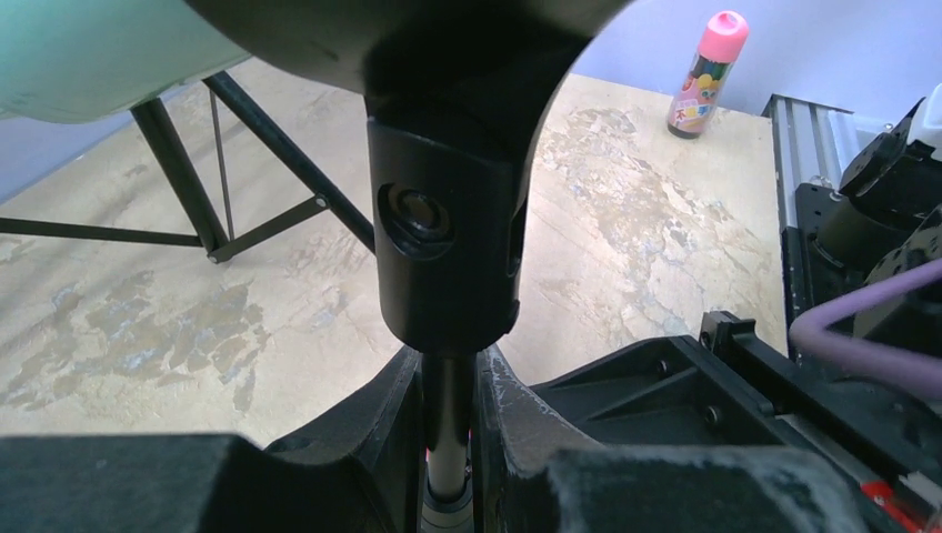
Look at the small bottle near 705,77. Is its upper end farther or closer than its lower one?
Closer

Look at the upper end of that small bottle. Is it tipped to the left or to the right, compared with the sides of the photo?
Right

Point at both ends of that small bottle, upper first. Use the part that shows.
735,12 and 679,136

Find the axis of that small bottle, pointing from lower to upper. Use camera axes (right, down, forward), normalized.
[0.07, -0.67, -0.74]

